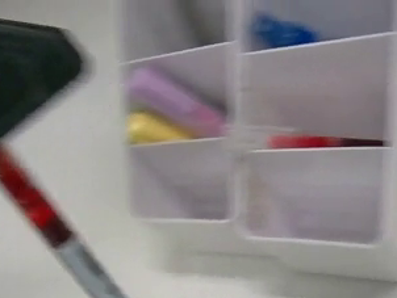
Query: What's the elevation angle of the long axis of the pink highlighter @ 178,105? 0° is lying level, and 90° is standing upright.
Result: 52 degrees
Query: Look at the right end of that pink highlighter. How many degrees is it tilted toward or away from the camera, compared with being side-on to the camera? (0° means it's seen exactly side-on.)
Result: away by 2 degrees
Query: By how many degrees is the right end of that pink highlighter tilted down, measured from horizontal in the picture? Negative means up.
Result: 31
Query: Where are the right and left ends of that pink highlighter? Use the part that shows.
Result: 224,133 and 129,76
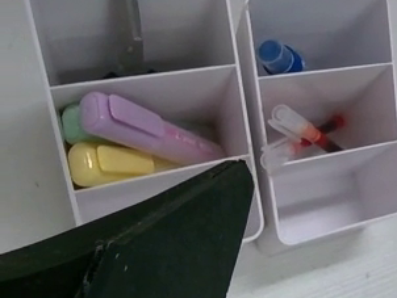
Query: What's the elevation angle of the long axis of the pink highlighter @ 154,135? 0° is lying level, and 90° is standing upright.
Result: 52 degrees
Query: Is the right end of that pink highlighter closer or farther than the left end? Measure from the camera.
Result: farther
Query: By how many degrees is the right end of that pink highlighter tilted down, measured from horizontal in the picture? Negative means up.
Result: 22
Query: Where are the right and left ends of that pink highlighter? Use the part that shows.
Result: 221,162 and 79,104
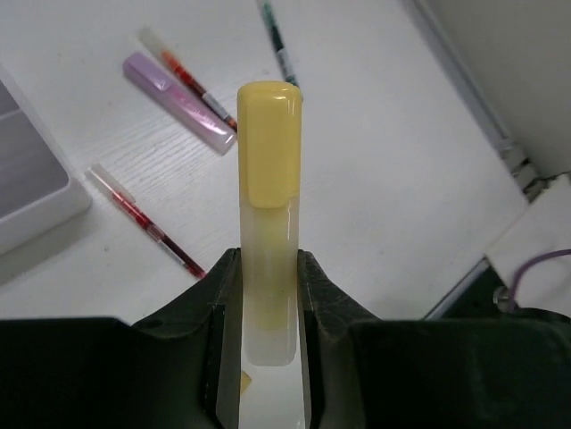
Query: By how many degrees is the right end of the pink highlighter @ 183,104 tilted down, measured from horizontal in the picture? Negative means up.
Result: 40
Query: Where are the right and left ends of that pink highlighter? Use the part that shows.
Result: 232,145 and 126,58
